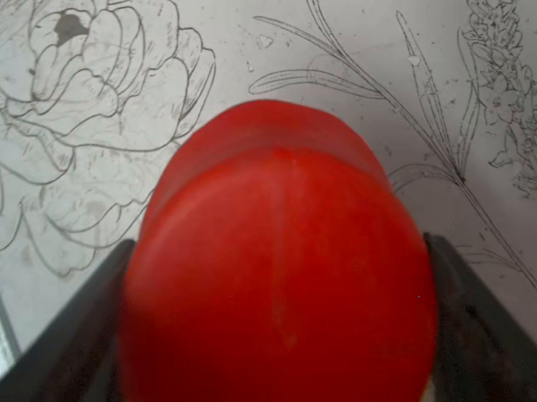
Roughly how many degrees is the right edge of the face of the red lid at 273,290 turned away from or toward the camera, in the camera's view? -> Away from the camera by 4 degrees.
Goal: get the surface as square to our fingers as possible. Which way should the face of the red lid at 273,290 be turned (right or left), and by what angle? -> Turn it left by 5 degrees.
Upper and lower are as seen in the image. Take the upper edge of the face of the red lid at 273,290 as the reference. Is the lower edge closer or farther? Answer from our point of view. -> Farther.
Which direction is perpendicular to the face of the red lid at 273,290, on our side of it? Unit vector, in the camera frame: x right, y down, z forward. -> [0.05, 0.33, -0.94]
